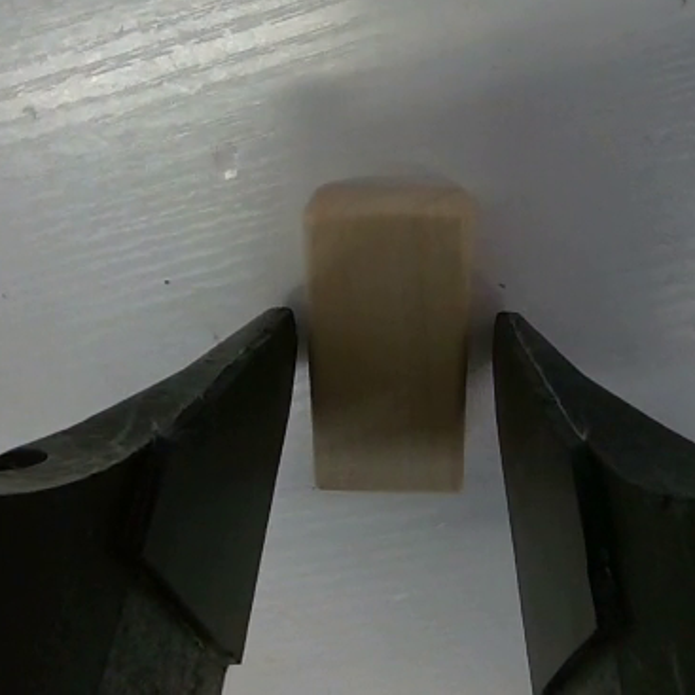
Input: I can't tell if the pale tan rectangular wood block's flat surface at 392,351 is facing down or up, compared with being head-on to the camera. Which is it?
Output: Down
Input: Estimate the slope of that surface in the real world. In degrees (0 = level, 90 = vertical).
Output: 3°
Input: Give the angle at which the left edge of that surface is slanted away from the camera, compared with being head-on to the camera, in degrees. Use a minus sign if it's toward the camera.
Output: 6
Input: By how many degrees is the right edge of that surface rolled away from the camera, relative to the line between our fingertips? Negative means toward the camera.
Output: -3
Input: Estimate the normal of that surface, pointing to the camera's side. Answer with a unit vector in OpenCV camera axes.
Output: [-0.15, 0.41, -0.90]
